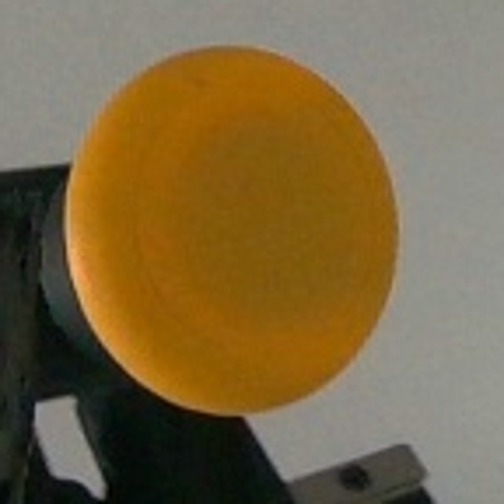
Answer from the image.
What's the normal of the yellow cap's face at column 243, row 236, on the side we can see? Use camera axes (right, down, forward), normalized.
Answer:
[0.50, -0.08, -0.86]
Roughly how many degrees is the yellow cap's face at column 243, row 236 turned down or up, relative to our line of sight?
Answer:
6 deg up
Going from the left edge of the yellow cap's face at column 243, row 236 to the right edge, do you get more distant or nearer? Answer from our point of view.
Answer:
more distant
